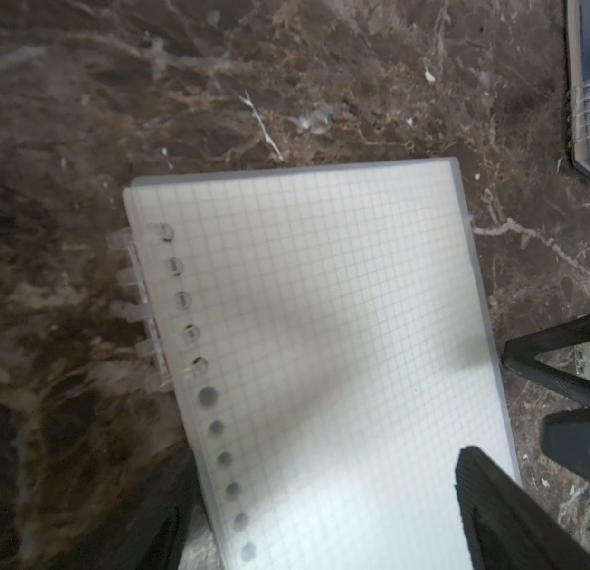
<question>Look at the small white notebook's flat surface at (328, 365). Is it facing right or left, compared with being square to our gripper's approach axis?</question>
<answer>Right.</answer>
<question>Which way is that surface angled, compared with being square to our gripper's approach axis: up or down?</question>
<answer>Up.</answer>
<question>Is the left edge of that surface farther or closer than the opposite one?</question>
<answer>Closer.</answer>
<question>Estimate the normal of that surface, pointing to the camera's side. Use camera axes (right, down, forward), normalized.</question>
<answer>(0.42, -0.07, -0.91)</answer>
